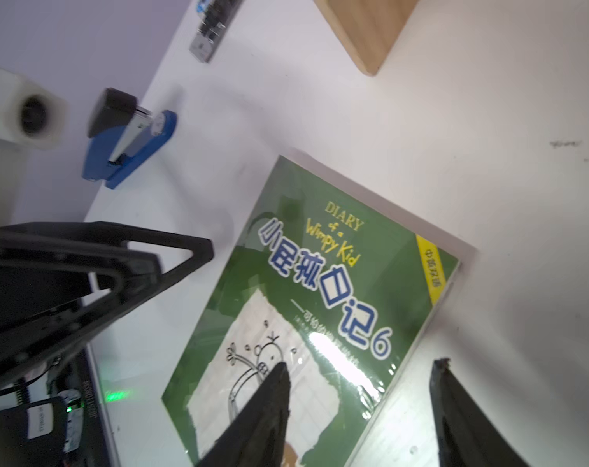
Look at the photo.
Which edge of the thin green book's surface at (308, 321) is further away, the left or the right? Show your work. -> Normal (right, down, forward): [-0.67, -0.18, -0.72]
Result: left
